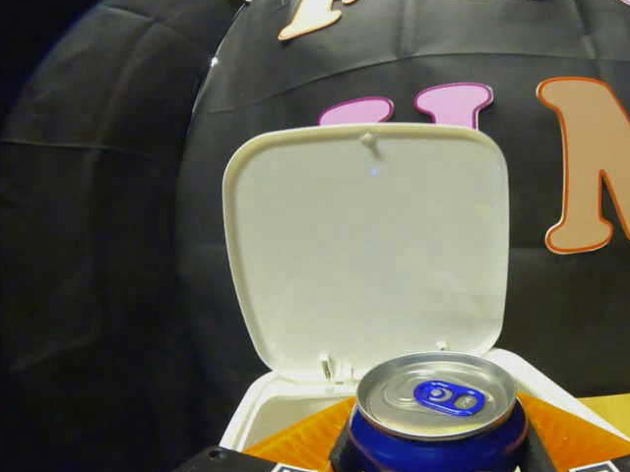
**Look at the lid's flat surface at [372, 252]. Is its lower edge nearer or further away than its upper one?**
further away

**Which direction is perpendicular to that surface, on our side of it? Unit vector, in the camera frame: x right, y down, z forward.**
[-0.10, 0.17, -0.98]

